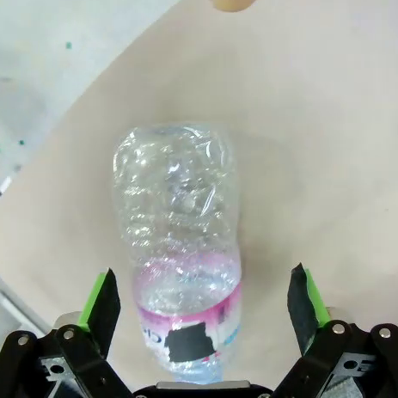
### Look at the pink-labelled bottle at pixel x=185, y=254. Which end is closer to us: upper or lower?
The upper end.

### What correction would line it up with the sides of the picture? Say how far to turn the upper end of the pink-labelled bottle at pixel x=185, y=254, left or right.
Turn it 4° right.

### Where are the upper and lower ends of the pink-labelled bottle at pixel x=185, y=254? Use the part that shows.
x=176, y=124 and x=195, y=384

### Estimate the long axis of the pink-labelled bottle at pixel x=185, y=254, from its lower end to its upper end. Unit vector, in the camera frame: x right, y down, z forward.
[-0.06, -0.97, -0.22]

